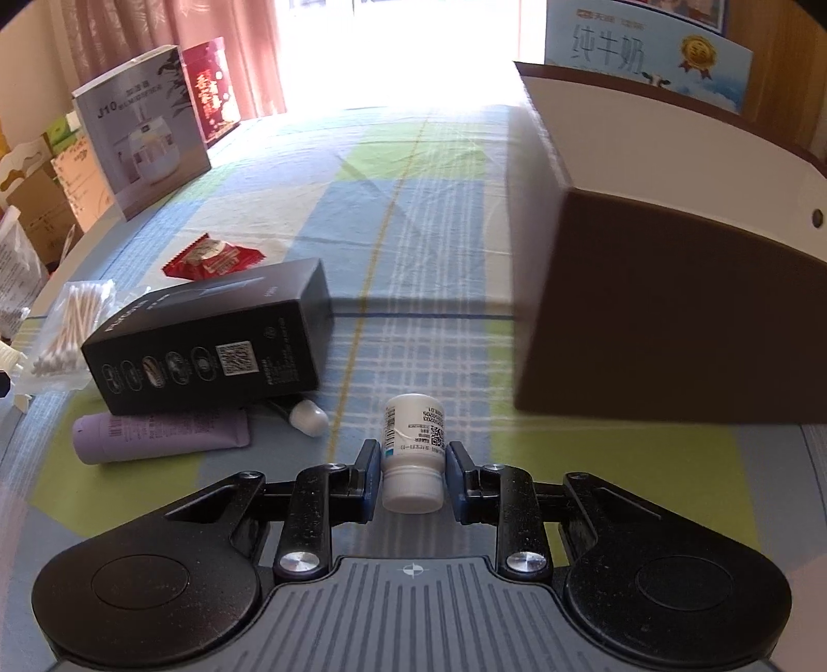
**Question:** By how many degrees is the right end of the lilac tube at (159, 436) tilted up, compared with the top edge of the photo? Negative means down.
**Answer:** 6

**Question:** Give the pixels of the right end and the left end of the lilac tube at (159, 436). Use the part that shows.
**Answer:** (248, 426) and (73, 444)

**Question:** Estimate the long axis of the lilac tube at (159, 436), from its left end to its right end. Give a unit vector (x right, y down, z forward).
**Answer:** x=0.95, y=-0.10, z=0.30

